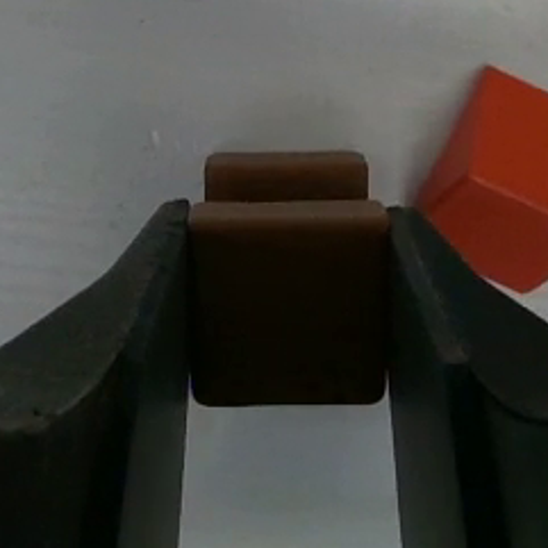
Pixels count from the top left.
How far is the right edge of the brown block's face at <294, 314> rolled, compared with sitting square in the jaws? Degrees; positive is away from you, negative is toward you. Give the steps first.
Normal (right, down, forward): x=-0.01, y=0.38, z=-0.93
Line between the fingertips: x=1.00, y=0.00, z=-0.04
Result: 2

